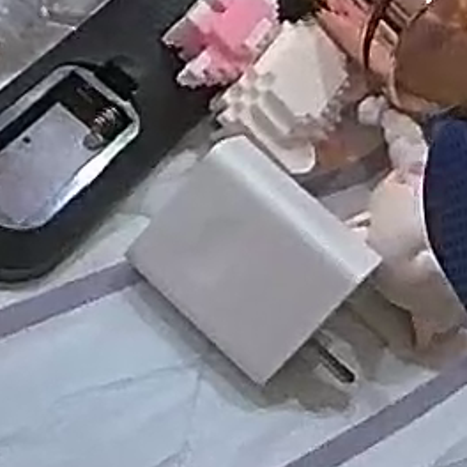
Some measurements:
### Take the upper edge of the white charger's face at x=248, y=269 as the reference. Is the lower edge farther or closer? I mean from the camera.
Farther.

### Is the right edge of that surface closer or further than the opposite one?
Closer.

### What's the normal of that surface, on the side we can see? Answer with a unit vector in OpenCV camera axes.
x=-0.37, y=0.17, z=-0.91

